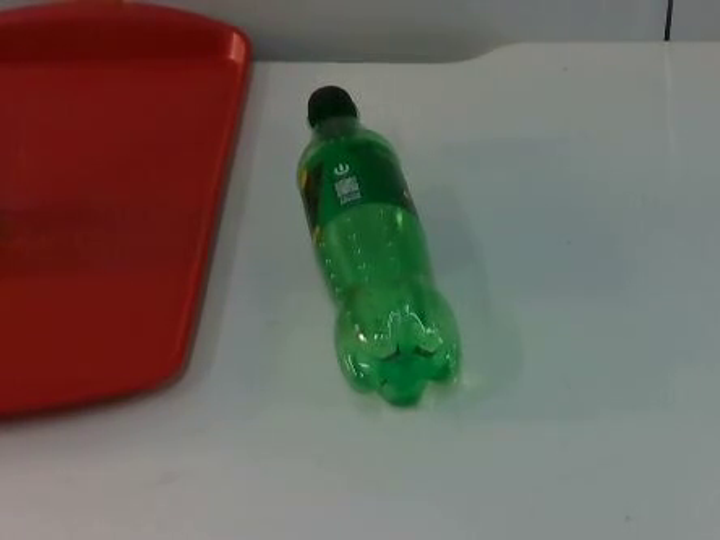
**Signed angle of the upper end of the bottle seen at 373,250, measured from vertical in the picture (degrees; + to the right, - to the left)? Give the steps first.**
Ends: upper 325,86; lower 417,402
Result: -16

